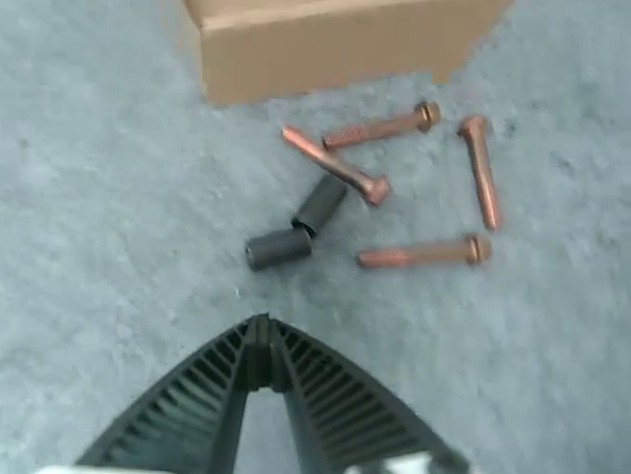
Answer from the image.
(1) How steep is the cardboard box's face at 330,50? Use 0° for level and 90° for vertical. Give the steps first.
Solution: Normal (right, down, forward): x=0.31, y=0.91, z=-0.26
Up: x=0.15, y=-0.35, z=-0.92
Result: 88°.
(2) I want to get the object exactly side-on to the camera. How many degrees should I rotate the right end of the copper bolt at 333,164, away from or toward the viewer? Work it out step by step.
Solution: Ends: right 384,198; left 282,129
Axis, left to right (right, down, forward): x=0.80, y=0.57, z=-0.20
Result: Turn it away from the viewer by 15°.
